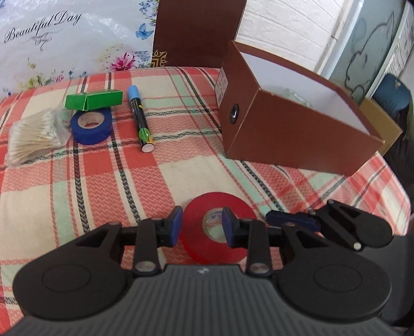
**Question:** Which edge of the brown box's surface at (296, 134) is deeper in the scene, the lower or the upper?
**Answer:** The lower edge.

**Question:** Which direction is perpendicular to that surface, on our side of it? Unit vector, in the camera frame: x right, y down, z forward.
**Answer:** [0.03, 0.82, -0.58]

